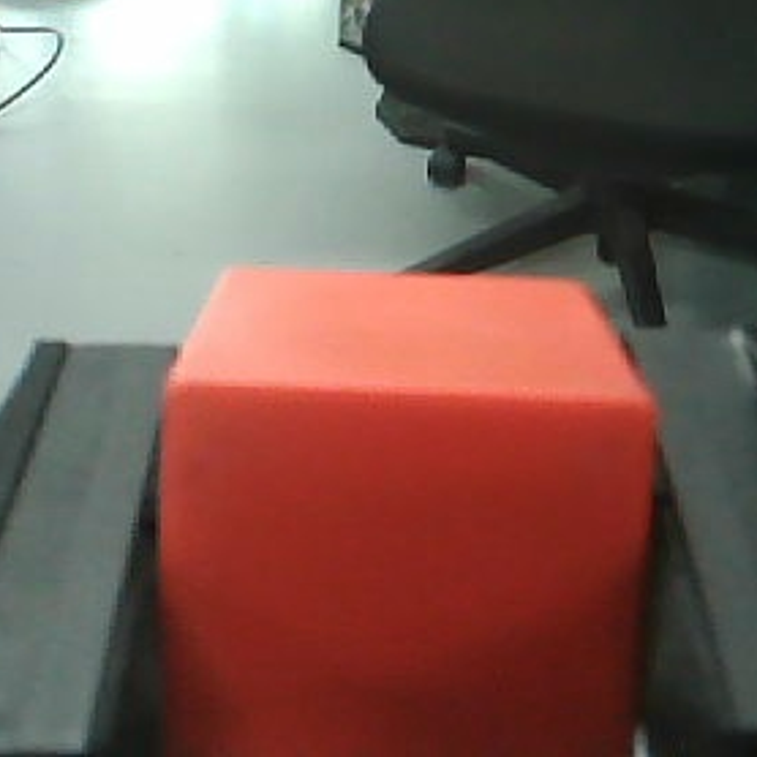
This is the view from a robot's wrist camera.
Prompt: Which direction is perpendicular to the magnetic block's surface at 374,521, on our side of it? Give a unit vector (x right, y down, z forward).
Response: (0.01, 0.44, -0.90)

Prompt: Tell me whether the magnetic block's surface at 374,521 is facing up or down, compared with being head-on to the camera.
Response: Down

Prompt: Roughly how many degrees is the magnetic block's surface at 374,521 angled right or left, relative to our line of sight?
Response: 0 degrees

